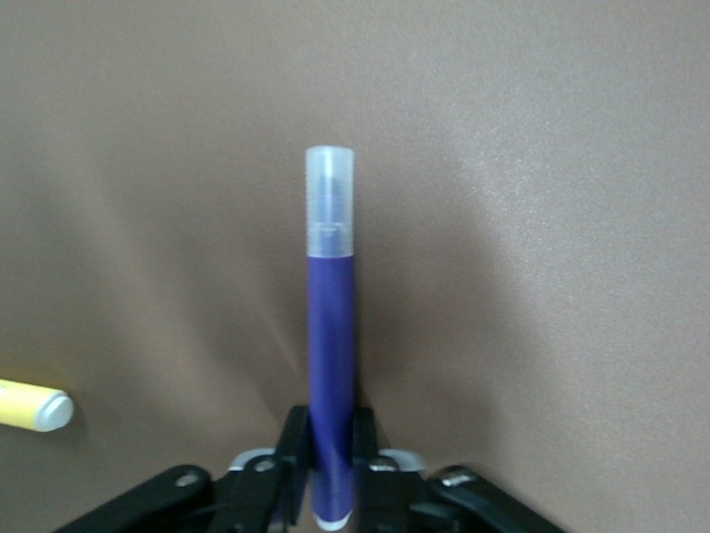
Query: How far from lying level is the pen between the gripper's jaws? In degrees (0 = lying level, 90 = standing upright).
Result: 3°
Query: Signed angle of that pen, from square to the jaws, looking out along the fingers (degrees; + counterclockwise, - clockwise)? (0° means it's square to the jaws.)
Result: -1
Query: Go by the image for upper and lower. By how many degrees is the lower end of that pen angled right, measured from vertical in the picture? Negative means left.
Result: 0
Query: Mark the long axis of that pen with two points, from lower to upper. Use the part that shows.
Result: (332, 530) and (330, 147)
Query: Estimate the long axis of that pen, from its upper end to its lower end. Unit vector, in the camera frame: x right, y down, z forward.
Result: [0.00, 1.00, 0.07]
